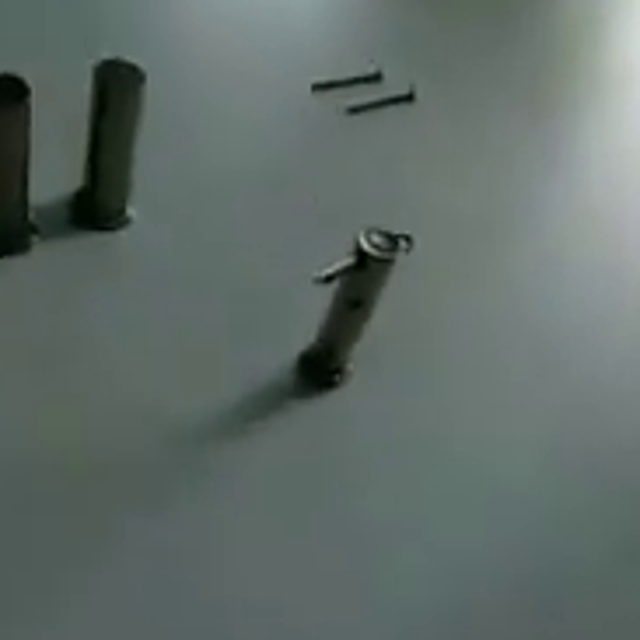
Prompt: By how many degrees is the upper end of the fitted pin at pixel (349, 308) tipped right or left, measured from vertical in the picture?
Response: 24° right

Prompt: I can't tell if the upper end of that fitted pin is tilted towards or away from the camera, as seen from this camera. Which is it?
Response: towards

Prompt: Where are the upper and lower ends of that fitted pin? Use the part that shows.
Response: (386, 226) and (311, 390)

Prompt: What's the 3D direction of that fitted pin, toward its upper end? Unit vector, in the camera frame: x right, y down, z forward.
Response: [0.26, -0.65, -0.71]

